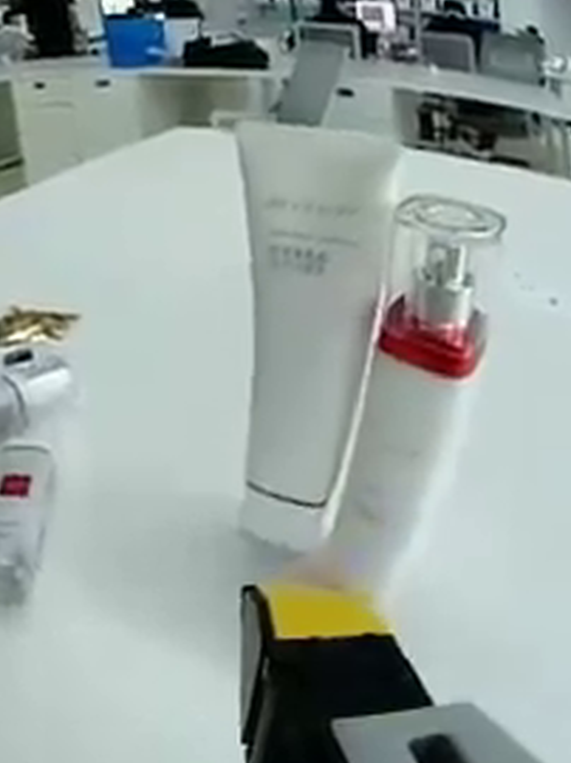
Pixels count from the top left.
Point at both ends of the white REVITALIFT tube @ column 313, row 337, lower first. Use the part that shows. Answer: column 275, row 546 and column 324, row 124
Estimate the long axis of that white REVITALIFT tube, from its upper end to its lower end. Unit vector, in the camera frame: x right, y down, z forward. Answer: (-0.10, 0.86, 0.50)
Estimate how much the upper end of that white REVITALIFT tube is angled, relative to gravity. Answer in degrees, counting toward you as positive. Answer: -4
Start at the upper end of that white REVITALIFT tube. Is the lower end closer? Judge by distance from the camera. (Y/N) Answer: N
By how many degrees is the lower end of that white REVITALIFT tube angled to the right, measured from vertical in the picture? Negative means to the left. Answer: -7
